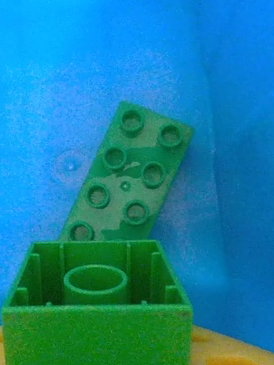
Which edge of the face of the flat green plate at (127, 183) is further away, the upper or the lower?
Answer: the upper edge
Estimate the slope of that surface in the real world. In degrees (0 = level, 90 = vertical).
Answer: 1°
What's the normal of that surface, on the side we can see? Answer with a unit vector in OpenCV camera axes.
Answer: (-0.01, -0.16, -0.99)
